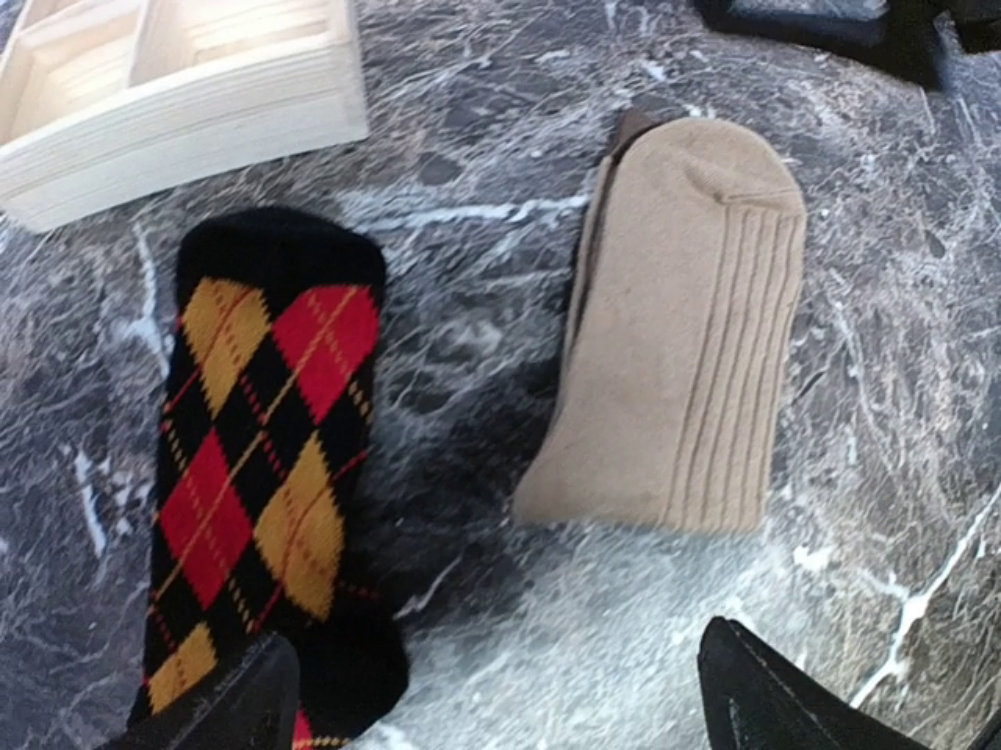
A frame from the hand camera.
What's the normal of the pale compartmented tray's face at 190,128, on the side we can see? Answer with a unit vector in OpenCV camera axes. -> x=0.21, y=0.96, z=-0.20
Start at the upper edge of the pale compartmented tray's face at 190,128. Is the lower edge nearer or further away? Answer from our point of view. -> Further away
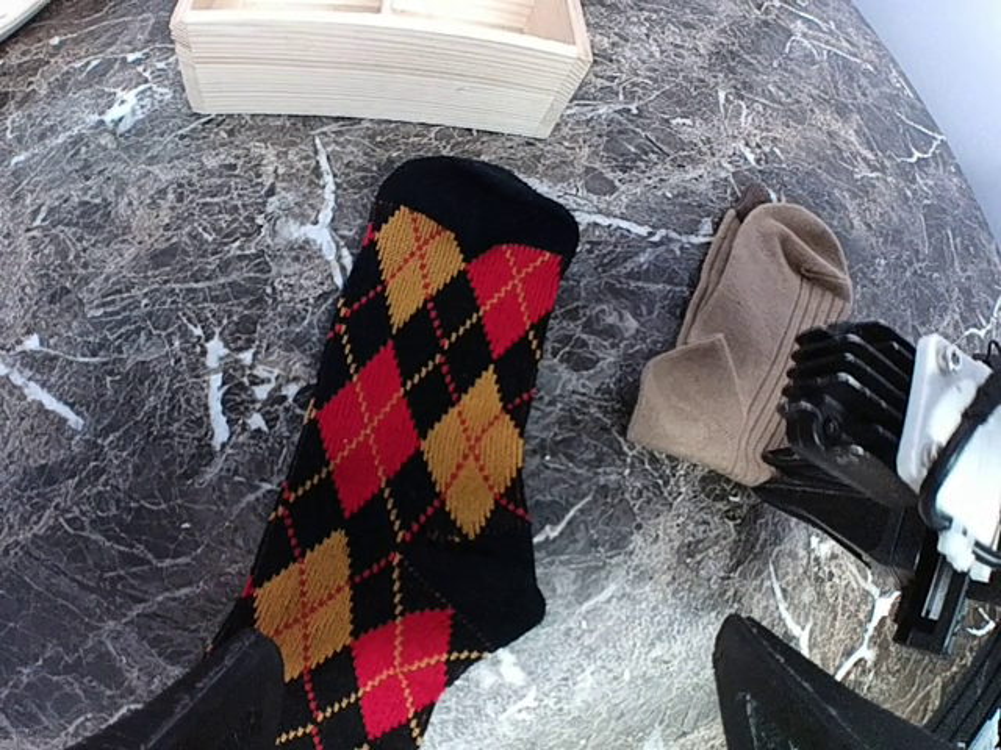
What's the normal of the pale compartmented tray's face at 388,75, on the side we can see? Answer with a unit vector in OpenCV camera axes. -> x=0.04, y=0.97, z=-0.25
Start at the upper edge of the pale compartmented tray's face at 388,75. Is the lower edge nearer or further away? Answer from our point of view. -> Further away
